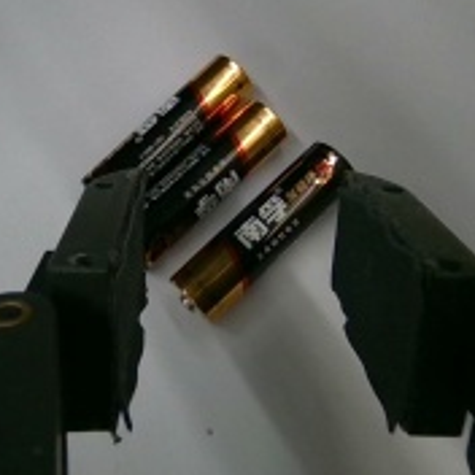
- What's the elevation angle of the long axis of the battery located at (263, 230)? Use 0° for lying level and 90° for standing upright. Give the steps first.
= Ends: upper (340, 153); lower (187, 306)
Axis, lower to upper (right, down, forward): x=0.70, y=-0.70, z=0.15
Up: x=-0.03, y=-0.26, z=-0.96
Result: 1°
